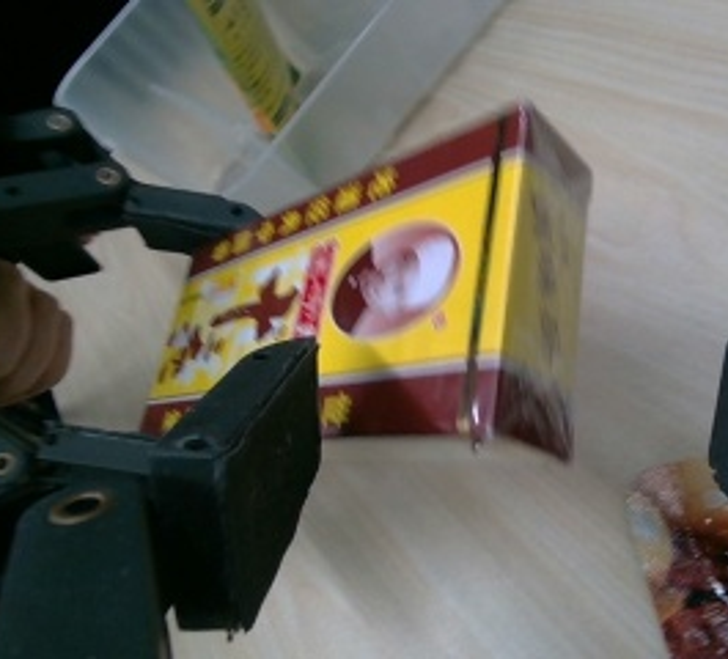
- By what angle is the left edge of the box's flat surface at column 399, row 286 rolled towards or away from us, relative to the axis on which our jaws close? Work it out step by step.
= Normal (right, down, forward): [-0.72, -0.33, -0.61]
Line between the fingertips: [0.99, 0.01, -0.15]
Result: Away by 39°
